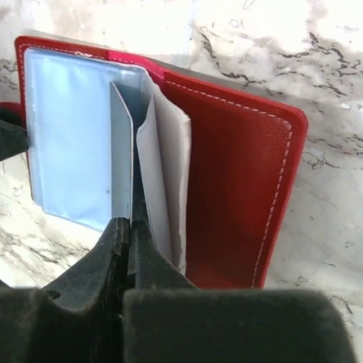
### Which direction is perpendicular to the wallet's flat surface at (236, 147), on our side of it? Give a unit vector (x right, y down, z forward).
(-0.41, 0.37, -0.83)

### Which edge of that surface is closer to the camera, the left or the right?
right

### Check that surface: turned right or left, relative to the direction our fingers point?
left

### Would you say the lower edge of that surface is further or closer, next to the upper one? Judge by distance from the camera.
further

